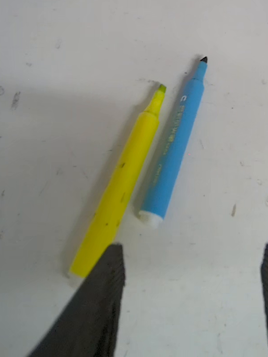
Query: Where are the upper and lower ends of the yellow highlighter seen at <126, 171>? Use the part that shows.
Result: <162, 84> and <82, 277>
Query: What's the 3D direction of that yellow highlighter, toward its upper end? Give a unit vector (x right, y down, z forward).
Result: (0.37, -0.90, 0.22)
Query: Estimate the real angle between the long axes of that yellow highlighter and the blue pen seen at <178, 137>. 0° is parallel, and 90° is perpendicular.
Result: 2 degrees
